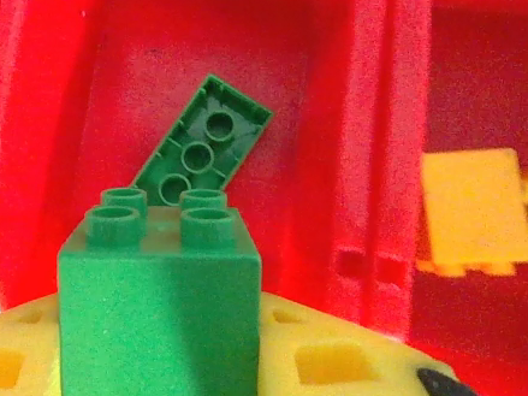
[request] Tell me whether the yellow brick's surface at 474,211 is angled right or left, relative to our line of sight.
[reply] Right.
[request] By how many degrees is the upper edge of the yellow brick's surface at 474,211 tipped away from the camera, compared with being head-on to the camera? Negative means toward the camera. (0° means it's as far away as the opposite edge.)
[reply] 0
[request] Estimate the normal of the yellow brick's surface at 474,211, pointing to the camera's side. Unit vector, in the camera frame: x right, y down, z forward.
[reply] (0.10, -0.02, -1.00)
